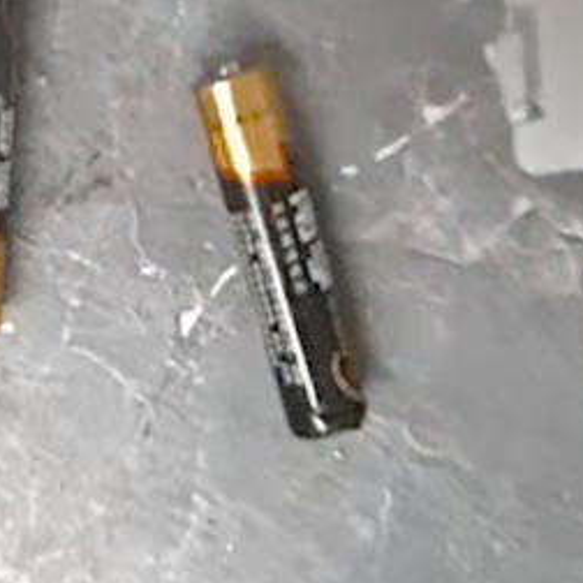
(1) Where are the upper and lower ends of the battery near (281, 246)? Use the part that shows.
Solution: (230, 63) and (334, 435)
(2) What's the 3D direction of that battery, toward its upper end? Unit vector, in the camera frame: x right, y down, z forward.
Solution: (-0.28, -0.94, -0.21)
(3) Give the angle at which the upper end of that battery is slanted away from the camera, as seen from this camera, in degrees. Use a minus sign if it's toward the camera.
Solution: -11
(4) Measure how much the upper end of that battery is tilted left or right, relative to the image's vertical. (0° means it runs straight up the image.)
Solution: 16 degrees left
